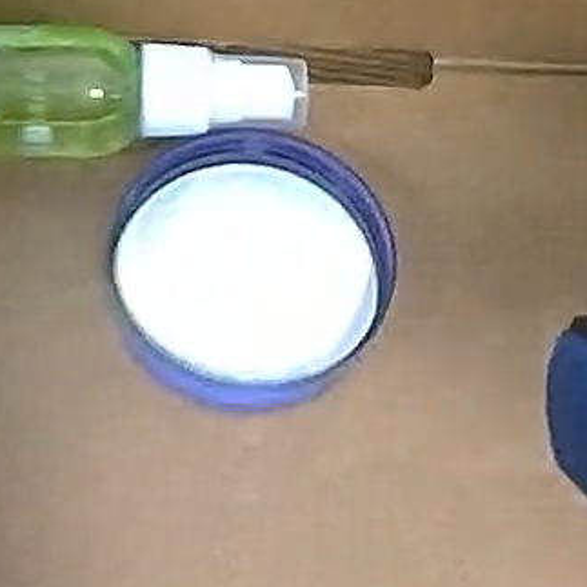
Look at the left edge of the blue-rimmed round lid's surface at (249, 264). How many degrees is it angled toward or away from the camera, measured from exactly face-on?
8° toward
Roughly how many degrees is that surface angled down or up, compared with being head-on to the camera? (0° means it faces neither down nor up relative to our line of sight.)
28° up
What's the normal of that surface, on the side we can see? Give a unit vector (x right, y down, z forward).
(0.15, -0.45, -0.88)
